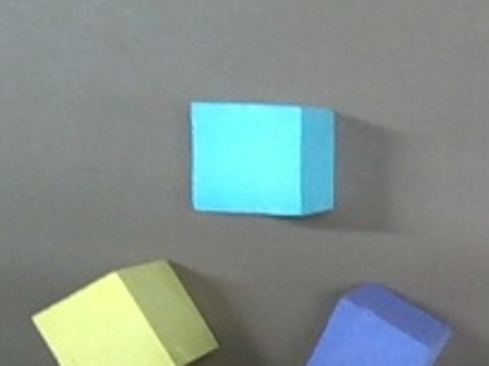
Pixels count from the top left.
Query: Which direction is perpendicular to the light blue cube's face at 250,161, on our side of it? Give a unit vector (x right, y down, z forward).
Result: (-0.39, 0.04, -0.92)
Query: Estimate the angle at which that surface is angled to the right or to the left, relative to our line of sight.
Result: Left by 23 deg.
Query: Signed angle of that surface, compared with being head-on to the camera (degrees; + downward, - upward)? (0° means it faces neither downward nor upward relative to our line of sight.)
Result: 1
